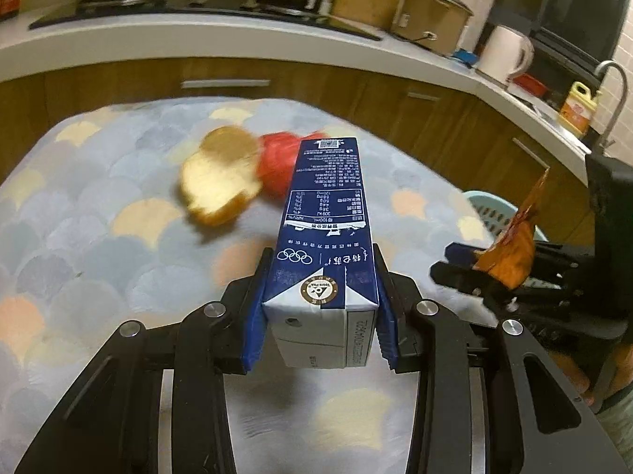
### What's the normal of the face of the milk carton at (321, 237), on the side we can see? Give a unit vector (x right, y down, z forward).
[-0.06, -0.69, -0.72]

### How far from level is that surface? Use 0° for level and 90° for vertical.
21°

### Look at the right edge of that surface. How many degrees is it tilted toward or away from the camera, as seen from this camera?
toward by 3°

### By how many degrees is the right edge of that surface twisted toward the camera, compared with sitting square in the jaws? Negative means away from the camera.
3

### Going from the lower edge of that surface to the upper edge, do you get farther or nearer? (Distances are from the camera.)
farther

